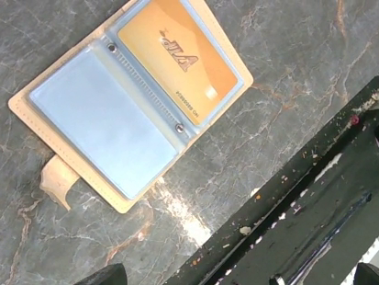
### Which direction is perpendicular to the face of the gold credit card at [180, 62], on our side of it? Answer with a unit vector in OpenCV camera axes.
[0.40, 0.00, -0.91]

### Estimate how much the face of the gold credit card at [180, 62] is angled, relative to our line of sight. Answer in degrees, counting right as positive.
23

